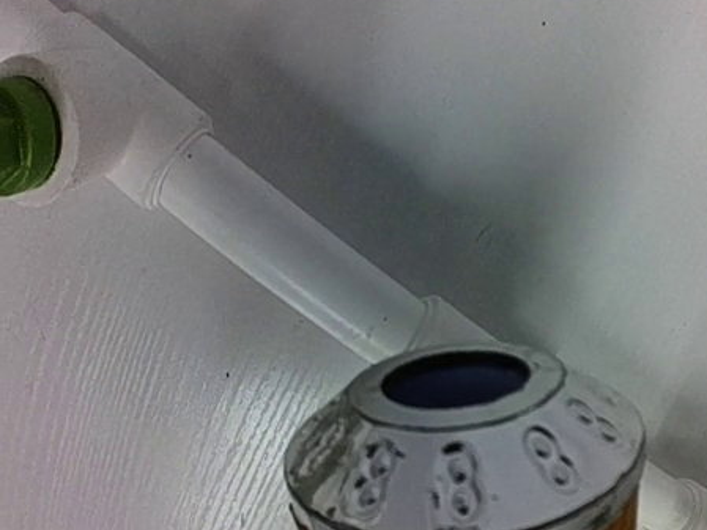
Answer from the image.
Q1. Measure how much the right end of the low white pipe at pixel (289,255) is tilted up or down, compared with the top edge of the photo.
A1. 38° down.

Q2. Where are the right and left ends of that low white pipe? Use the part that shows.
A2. (408,345) and (173,161)

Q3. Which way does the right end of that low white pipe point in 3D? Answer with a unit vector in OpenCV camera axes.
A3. x=0.78, y=0.60, z=0.14

